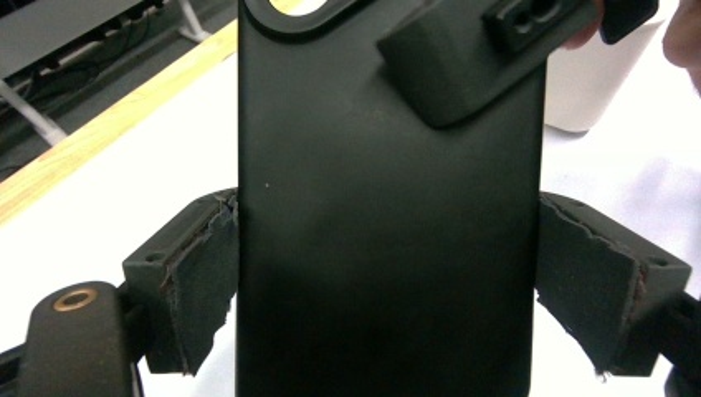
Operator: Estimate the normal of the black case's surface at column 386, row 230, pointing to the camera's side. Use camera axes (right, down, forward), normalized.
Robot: x=-0.05, y=0.13, z=-0.99
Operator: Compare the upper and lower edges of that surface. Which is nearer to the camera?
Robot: Upper
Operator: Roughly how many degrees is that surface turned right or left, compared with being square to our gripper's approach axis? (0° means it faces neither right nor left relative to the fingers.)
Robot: 3° left
